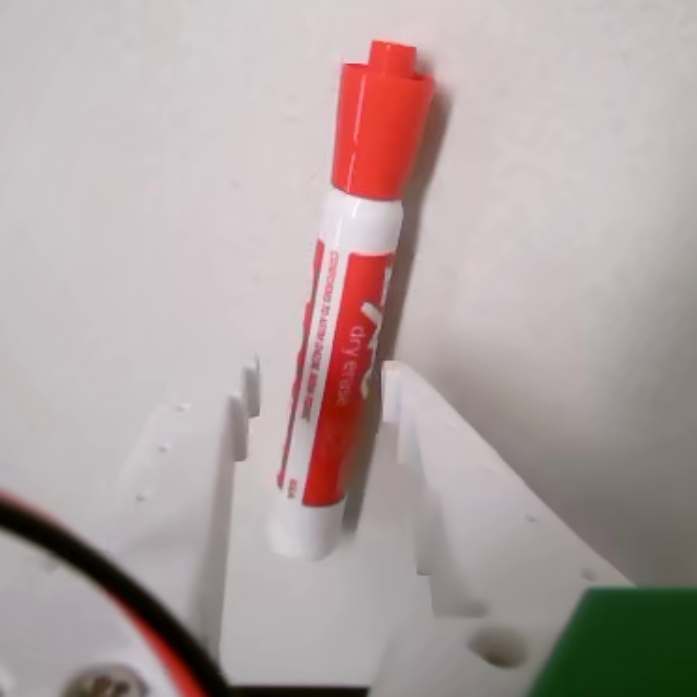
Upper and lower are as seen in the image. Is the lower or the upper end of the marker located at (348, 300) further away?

The lower end

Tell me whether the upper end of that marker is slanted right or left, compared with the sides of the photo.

Right

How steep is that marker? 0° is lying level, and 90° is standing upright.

0°

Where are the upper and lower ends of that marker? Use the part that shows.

(398, 44) and (297, 558)

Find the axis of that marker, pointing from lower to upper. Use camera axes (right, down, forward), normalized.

(0.18, -0.87, -0.46)

